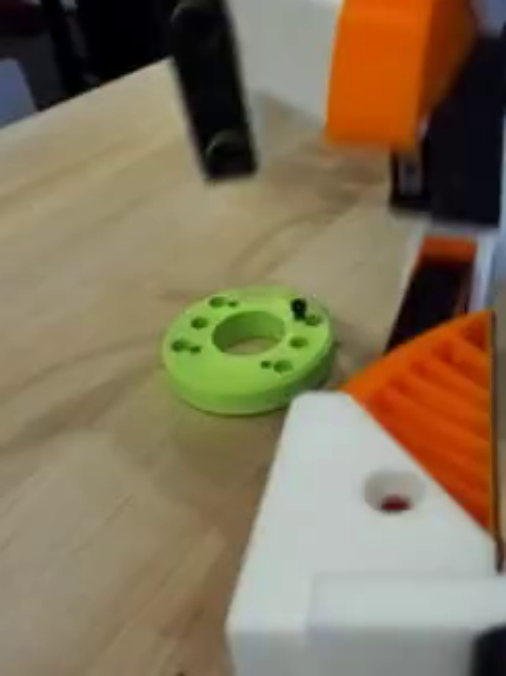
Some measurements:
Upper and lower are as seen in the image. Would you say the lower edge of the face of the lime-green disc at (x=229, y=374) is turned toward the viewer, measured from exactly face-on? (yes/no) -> yes
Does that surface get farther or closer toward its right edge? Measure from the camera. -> closer
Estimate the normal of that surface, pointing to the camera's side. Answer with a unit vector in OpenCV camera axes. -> x=-0.15, y=-0.75, z=-0.65
